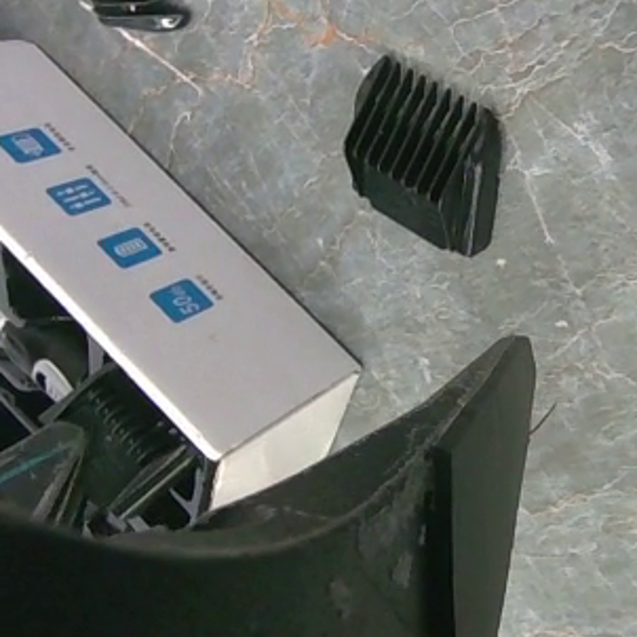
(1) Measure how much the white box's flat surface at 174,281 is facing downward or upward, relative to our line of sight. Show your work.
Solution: Normal (right, down, forward): x=0.18, y=-0.59, z=-0.78
Result: Up by 39°.
